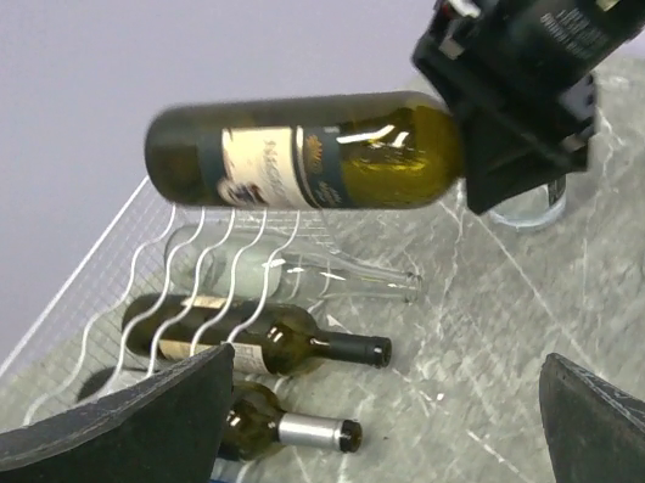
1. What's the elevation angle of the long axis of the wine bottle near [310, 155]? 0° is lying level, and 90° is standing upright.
3 deg
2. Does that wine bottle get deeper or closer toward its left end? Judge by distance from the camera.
deeper
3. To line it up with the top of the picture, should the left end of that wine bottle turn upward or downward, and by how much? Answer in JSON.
{"turn": "up", "degrees": 4}
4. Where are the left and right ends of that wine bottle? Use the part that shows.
[146, 167] and [461, 144]
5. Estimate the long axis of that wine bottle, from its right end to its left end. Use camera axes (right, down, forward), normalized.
[-0.93, 0.04, 0.37]
